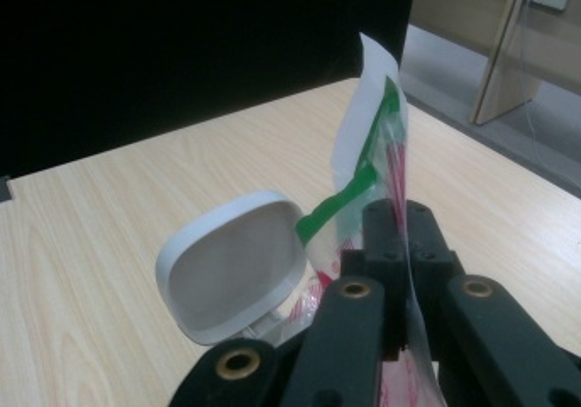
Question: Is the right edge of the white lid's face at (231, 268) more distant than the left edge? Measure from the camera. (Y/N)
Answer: Y

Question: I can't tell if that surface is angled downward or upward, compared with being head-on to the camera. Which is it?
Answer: down

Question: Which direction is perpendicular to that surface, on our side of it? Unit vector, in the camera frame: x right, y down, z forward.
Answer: (0.63, 0.52, -0.57)

